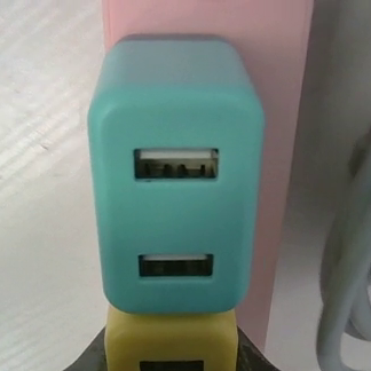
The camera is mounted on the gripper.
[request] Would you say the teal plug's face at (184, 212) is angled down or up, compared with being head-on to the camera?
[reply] Down.
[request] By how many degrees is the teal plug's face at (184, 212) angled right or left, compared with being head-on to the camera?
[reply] 4 deg right.
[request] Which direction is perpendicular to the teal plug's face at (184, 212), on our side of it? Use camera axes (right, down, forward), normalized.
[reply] [0.06, 0.40, -0.92]
